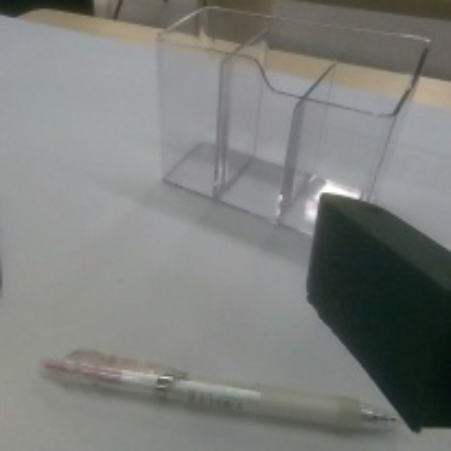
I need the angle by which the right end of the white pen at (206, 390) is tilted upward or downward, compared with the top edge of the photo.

10° down

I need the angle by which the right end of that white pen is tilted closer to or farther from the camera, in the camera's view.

3° closer

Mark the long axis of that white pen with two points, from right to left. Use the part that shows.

(399, 425) and (43, 360)

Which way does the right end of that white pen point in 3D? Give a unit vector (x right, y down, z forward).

[1.00, 0.09, -0.04]

